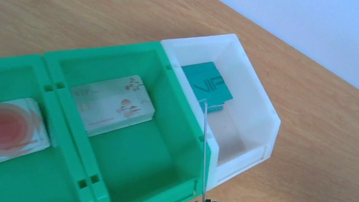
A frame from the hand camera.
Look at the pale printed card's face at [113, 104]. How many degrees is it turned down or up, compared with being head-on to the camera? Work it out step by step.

Normal (right, down, forward): (0.38, -0.41, -0.83)
Result: up by 24 degrees

